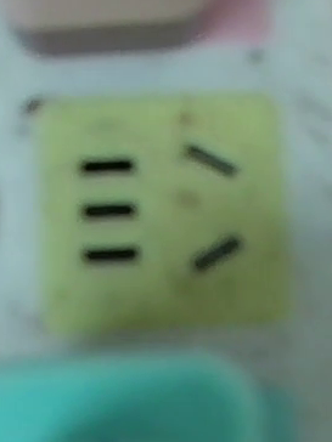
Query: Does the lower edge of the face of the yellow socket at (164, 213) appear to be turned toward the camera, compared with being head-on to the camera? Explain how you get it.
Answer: Normal (right, down, forward): x=0.03, y=-0.18, z=-0.98
Result: yep
